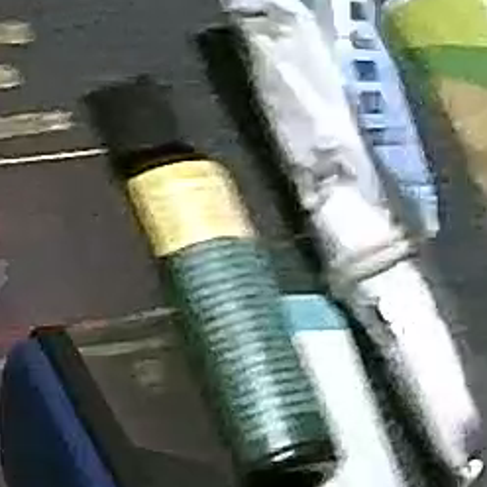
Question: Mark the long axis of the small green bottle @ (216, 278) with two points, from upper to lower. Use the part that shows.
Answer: (119, 77) and (304, 482)

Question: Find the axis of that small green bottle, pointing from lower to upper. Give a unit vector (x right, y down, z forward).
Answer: [-0.42, -0.82, 0.39]

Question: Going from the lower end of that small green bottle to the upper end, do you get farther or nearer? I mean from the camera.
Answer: farther

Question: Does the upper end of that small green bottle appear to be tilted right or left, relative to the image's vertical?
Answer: left

